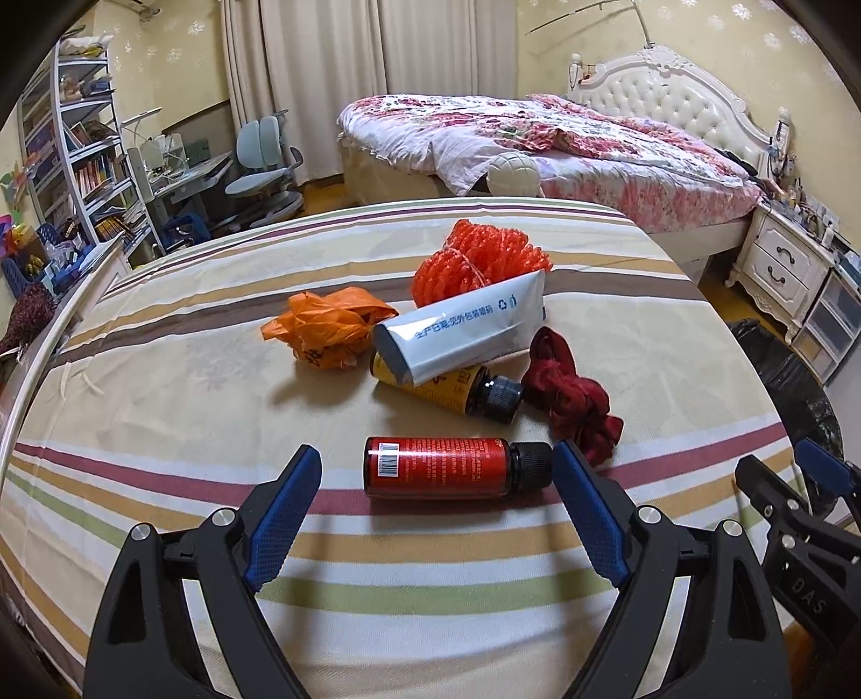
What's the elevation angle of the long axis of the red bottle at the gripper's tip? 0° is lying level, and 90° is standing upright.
7 degrees
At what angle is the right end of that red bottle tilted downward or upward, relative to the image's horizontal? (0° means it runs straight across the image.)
0 degrees
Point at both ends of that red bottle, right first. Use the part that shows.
[552, 466] and [362, 467]
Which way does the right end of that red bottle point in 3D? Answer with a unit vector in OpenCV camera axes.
x=1.00, y=0.03, z=0.05
